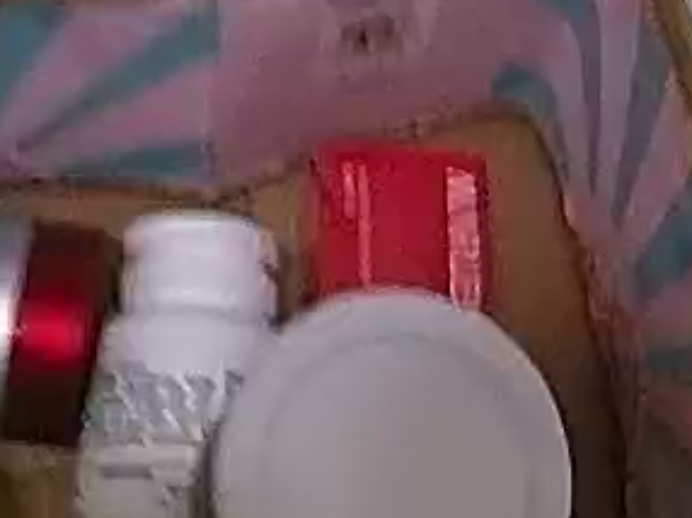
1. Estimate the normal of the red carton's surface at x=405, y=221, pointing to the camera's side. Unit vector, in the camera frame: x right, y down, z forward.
x=0.15, y=-0.32, z=-0.94
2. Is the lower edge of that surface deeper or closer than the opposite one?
Closer.
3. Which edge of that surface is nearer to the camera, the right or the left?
Left.
